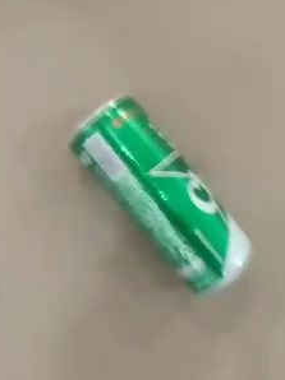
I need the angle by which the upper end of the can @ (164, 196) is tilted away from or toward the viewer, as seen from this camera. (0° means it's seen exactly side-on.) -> toward by 3 degrees
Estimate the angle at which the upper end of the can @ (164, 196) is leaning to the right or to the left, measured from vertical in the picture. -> left by 40 degrees
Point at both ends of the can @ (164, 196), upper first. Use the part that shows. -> (93, 112) and (234, 281)
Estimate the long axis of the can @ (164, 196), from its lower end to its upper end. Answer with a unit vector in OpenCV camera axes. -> x=-0.64, y=-0.77, z=-0.01
